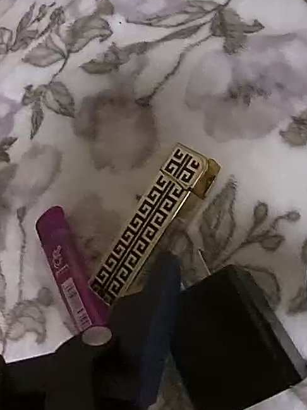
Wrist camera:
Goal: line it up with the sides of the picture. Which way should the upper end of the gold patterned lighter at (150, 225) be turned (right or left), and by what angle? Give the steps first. Ends: upper (201, 150); lower (100, 300)
Result: turn it left by 34°
